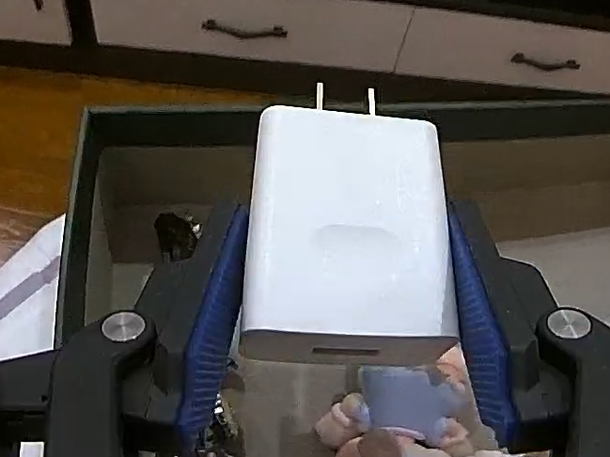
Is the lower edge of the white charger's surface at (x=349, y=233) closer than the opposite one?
yep
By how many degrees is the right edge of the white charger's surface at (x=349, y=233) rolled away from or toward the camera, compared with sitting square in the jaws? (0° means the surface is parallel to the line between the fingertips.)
away from the camera by 8°
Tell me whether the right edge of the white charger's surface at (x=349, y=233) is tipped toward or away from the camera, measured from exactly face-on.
away from the camera
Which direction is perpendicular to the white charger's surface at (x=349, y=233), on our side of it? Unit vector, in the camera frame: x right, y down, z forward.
(0.10, -0.40, -0.91)
